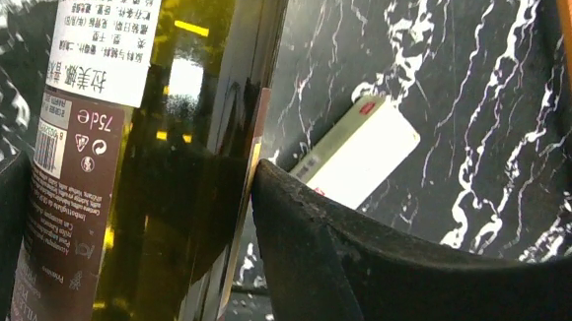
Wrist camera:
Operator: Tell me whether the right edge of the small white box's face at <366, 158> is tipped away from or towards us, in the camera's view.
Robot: Away.
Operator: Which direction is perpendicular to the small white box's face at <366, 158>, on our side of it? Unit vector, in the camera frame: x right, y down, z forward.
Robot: x=0.43, y=0.33, z=-0.84
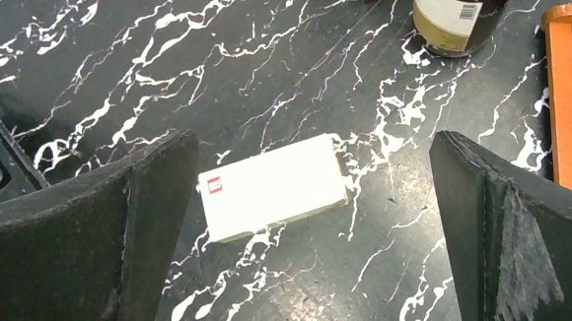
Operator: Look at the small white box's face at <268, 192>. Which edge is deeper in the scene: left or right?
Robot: Left.
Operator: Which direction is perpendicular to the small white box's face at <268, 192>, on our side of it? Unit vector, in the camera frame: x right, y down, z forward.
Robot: x=-0.21, y=-0.16, z=-0.96
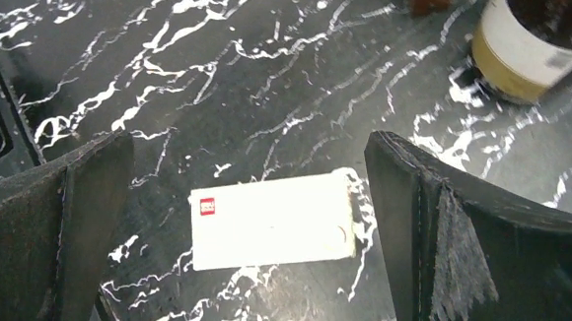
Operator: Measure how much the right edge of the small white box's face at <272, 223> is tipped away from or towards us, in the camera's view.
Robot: Towards by 12 degrees.
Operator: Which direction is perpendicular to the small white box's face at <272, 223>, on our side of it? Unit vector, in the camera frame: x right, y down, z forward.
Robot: x=-0.18, y=-0.14, z=-0.97
